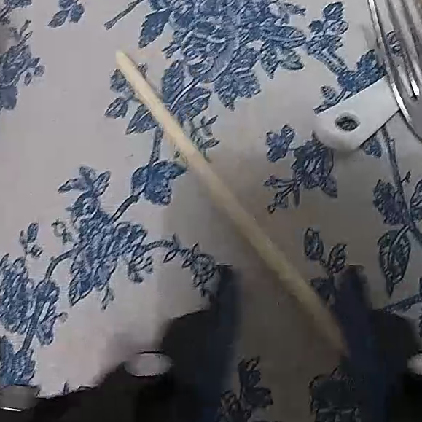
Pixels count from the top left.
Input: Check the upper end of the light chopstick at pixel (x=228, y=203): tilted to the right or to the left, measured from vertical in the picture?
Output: Left.
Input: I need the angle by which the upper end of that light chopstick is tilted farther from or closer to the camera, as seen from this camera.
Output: 22° farther.
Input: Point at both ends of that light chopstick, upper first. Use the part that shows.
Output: (x=115, y=52) and (x=348, y=348)
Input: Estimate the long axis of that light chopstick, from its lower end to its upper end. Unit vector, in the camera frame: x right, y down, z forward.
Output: [-0.58, -0.75, 0.32]
